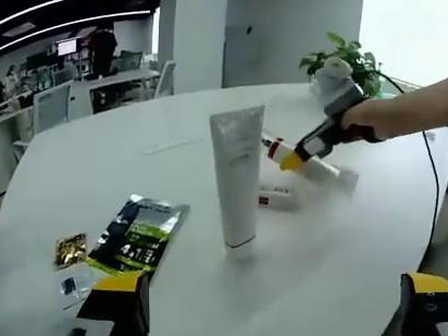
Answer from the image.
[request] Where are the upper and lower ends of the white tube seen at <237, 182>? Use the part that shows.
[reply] <238, 105> and <239, 258>
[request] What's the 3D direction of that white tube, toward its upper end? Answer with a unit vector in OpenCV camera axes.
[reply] x=-0.03, y=-0.89, z=-0.46
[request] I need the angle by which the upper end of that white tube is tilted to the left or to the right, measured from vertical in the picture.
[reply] To the left by 1°
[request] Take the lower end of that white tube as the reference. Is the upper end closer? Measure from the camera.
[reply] Yes
